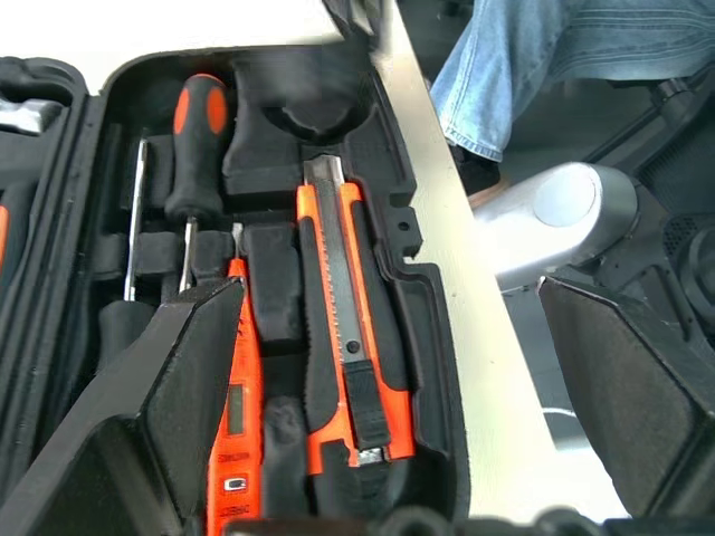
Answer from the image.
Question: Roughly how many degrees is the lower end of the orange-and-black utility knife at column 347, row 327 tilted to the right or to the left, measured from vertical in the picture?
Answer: right by 7°

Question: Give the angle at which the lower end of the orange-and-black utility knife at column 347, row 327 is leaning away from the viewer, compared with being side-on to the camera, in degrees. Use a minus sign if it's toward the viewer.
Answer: -24

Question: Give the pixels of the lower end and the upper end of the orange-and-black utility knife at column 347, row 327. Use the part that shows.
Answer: column 371, row 514 and column 325, row 155

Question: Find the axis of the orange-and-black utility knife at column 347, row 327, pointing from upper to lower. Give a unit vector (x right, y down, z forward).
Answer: (0.13, 0.87, -0.47)

